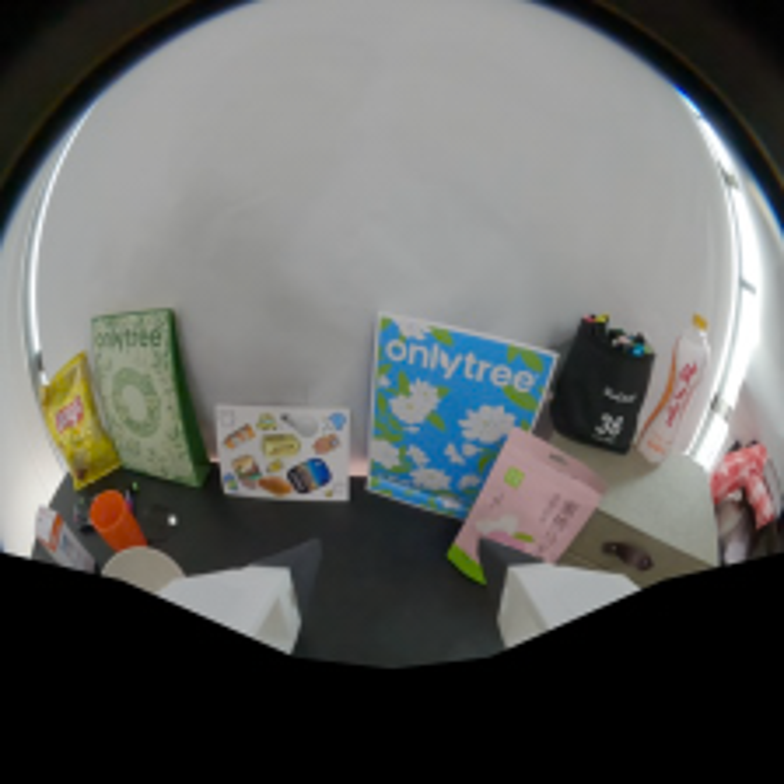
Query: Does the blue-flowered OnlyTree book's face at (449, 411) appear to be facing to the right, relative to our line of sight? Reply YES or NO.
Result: NO
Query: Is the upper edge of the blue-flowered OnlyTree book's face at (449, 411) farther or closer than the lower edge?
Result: closer
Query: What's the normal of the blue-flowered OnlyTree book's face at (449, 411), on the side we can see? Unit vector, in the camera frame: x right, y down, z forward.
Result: x=-0.36, y=0.42, z=-0.83
